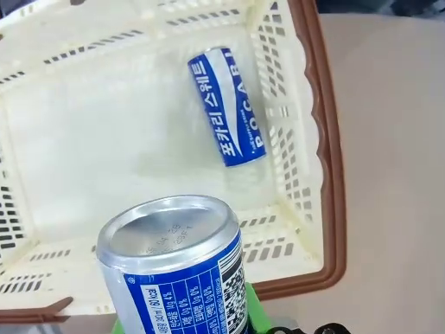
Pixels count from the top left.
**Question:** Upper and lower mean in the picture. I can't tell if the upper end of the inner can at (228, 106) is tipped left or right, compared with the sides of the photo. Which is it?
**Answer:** Left

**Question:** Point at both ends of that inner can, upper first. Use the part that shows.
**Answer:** (207, 50) and (247, 163)

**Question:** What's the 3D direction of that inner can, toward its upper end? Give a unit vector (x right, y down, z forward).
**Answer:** (-0.31, -0.94, -0.17)

